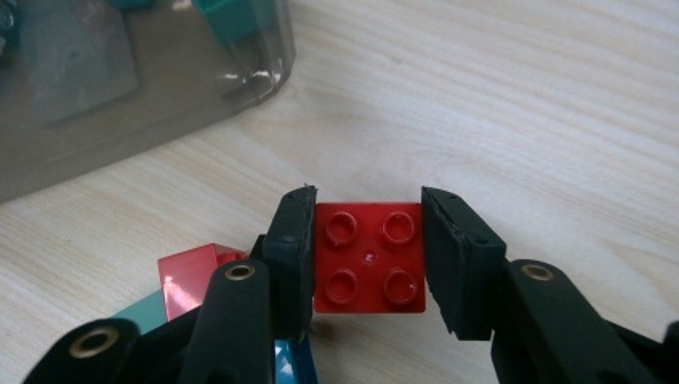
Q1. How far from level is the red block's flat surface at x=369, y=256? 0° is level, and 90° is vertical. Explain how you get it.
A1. Normal (right, down, forward): [0.02, -0.18, -0.98]
Up: [-0.05, -0.24, -0.97]
Result: 6 degrees.

